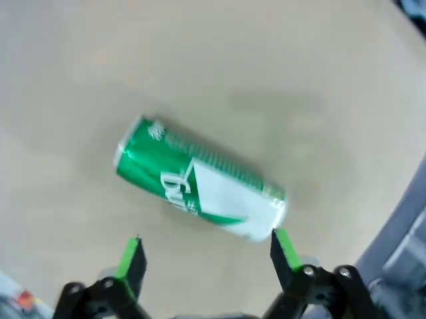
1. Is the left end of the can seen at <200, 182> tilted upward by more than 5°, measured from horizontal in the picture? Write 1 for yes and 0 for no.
1
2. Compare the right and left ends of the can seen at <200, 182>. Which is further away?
The right end
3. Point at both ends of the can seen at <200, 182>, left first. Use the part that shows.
<122, 138> and <280, 224>
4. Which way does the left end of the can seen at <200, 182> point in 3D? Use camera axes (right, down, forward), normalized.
(-0.86, -0.49, -0.14)
